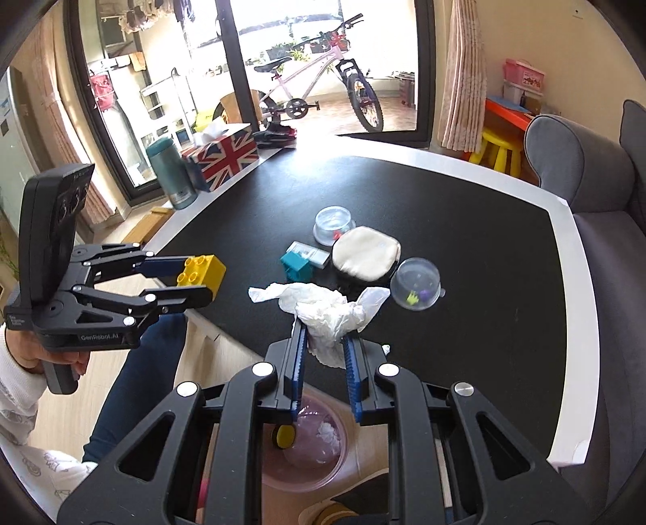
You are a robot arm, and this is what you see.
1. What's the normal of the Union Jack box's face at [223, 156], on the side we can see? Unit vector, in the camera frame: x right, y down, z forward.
x=0.83, y=0.36, z=-0.43
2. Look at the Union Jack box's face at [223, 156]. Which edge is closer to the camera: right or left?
Left.
